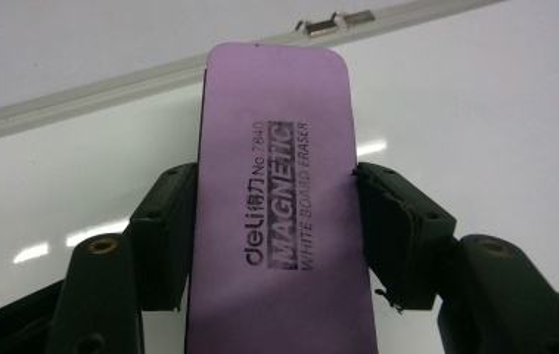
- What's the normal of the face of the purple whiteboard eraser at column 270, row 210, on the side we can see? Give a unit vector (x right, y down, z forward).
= (0.15, -0.35, -0.93)
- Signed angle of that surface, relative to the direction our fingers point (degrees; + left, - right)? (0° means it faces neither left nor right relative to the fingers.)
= -4
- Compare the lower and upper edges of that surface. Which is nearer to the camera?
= the lower edge
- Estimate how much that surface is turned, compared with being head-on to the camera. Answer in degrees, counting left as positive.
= -8
